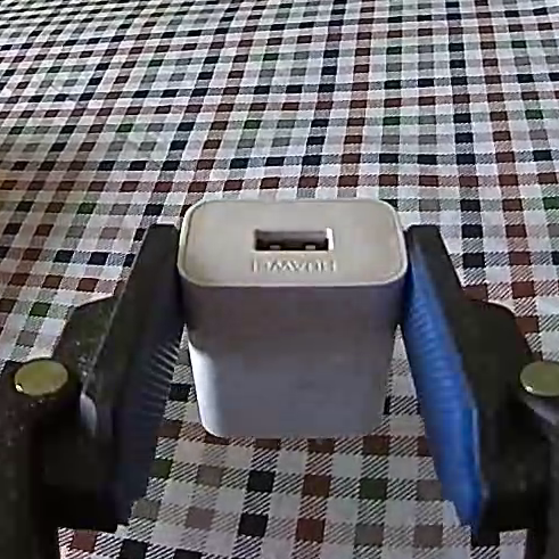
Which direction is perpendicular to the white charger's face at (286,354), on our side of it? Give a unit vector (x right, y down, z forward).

(0.00, 0.71, -0.70)

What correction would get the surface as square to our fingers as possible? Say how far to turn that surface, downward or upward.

Turn it up by 13°

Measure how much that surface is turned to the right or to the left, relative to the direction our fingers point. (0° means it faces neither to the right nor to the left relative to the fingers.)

Right by 1°

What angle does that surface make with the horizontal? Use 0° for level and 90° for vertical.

86°

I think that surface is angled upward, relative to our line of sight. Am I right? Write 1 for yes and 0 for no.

0

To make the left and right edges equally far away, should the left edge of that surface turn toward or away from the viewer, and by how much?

Turn it away from the viewer by 1°

